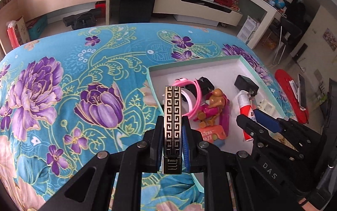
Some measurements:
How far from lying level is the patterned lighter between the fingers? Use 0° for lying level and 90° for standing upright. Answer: 13 degrees.
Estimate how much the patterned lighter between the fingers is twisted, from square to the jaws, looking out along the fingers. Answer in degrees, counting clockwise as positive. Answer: 2
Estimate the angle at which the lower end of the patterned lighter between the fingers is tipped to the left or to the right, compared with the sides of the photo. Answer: To the left by 1 degree.
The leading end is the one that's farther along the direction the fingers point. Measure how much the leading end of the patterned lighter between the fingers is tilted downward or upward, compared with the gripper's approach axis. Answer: Upward by 52 degrees.
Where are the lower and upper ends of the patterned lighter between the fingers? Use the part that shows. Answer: (171, 174) and (173, 86)
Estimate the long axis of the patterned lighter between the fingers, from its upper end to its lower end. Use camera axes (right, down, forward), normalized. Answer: [-0.03, 0.97, -0.25]
